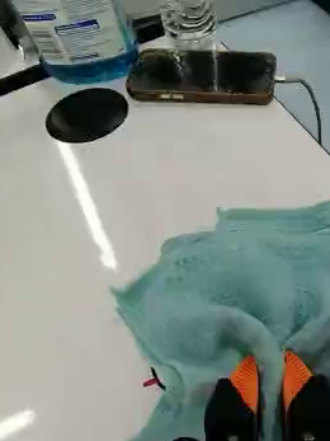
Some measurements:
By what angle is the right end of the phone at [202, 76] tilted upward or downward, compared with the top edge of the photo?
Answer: downward by 2°
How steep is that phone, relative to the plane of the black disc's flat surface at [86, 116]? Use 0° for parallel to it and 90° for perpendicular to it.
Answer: 0°
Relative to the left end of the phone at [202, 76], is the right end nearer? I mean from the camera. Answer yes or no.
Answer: yes
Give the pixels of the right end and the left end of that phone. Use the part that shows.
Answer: [275, 79] and [124, 75]
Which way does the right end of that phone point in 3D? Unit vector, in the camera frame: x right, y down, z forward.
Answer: x=0.94, y=0.00, z=-0.35
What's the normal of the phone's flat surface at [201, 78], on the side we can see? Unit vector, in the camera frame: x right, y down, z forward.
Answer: x=-0.28, y=-0.61, z=-0.75
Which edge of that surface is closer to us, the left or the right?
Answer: the right edge
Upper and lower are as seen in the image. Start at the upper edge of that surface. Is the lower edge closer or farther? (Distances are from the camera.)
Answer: closer
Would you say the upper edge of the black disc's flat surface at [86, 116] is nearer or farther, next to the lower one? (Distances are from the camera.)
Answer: farther
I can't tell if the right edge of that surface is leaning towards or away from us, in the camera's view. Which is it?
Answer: towards us
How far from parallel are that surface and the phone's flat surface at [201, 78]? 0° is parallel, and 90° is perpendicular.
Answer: 1°
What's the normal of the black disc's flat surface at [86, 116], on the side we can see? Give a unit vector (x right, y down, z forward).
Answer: x=-0.28, y=-0.61, z=-0.74
